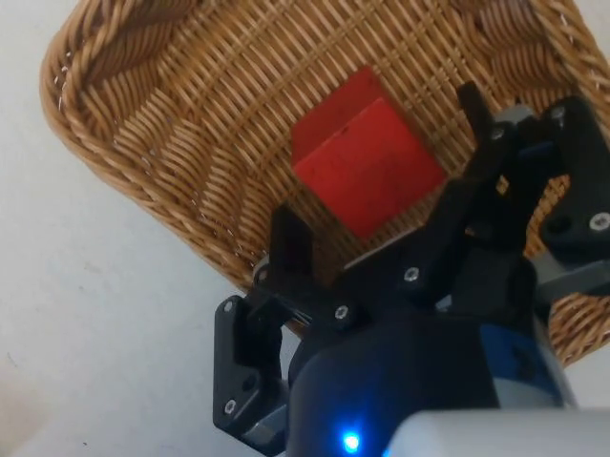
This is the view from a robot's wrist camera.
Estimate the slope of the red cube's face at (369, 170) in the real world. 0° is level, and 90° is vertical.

2°

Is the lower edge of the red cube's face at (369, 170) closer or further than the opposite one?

Further

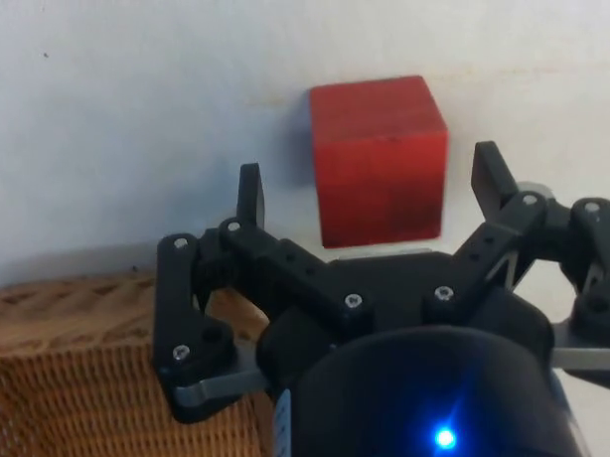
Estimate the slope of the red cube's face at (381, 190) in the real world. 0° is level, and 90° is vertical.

3°

